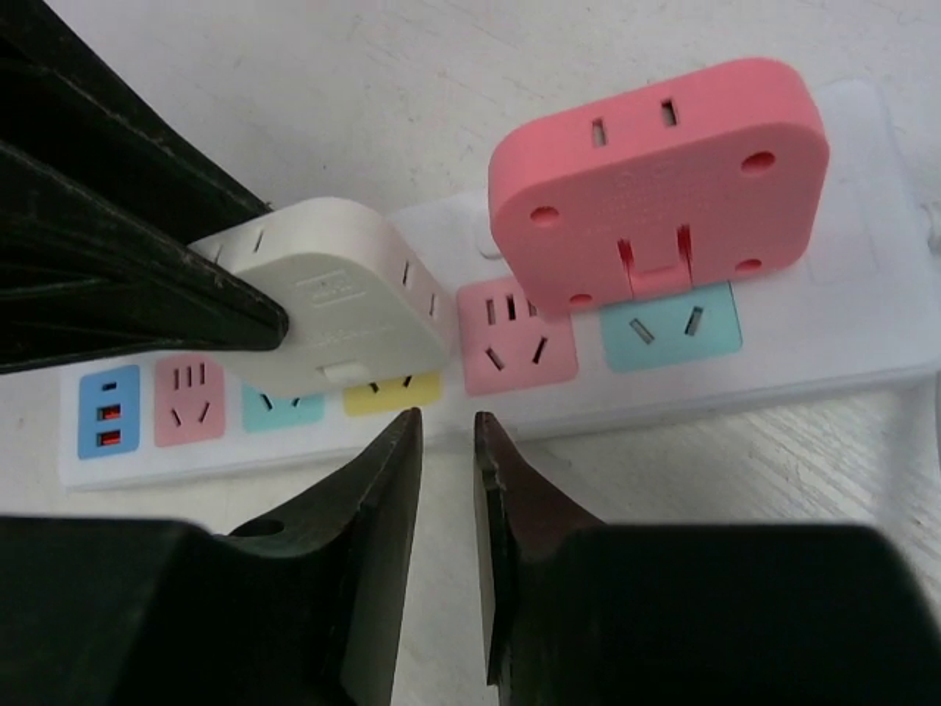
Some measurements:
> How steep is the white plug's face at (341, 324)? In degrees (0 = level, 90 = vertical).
72 deg
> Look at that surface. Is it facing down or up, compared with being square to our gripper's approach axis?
down
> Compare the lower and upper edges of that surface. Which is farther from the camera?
lower
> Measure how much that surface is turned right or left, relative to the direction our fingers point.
right by 1 deg
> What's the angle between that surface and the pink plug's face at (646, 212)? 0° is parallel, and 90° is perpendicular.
5 deg
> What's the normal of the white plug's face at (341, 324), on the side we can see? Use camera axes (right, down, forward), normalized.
(0.00, 0.86, -0.52)
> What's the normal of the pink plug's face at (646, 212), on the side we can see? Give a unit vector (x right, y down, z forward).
(0.01, 0.90, -0.44)
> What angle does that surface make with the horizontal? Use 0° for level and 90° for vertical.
76 deg
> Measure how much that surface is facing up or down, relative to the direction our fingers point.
down by 14 deg
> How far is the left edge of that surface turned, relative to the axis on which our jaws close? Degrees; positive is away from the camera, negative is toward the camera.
-1
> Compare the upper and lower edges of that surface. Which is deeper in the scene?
lower
